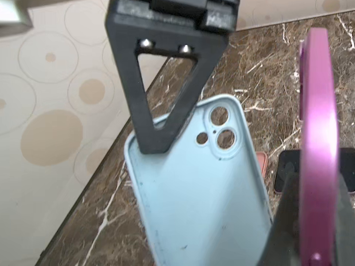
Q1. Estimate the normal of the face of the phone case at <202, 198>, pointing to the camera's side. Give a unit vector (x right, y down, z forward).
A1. [0.06, -0.09, -0.99]

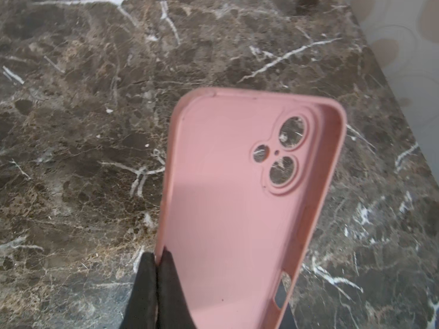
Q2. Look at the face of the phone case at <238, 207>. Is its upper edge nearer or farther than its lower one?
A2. Nearer.

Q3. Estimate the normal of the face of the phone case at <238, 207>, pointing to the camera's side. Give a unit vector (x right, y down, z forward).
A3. [0.45, 0.32, -0.83]

